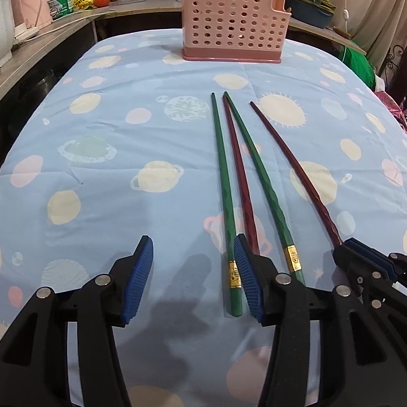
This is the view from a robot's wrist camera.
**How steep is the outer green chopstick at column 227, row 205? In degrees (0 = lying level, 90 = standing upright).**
1°.

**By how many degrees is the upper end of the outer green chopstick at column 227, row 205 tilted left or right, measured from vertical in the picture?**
Left by 6°.

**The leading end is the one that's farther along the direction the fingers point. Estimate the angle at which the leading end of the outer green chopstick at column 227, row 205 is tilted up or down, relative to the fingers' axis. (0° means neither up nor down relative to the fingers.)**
Up by 41°.

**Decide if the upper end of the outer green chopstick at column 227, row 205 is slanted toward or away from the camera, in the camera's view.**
Away.

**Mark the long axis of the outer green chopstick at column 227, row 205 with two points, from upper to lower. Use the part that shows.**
column 212, row 93 and column 235, row 316

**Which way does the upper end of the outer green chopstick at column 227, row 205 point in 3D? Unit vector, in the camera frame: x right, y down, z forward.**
[-0.04, -0.88, 0.47]

